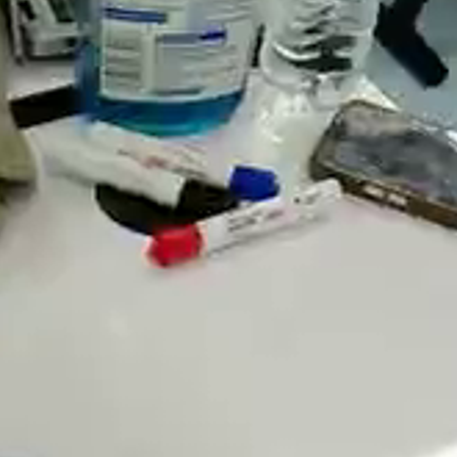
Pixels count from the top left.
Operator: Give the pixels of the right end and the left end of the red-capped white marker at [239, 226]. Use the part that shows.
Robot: [340, 195] and [148, 254]
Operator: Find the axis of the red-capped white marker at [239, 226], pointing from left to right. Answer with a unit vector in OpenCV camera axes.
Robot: (0.84, -0.19, 0.50)
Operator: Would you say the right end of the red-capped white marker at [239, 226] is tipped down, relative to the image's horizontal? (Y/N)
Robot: N
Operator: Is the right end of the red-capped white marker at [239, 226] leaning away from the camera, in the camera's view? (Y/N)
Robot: Y
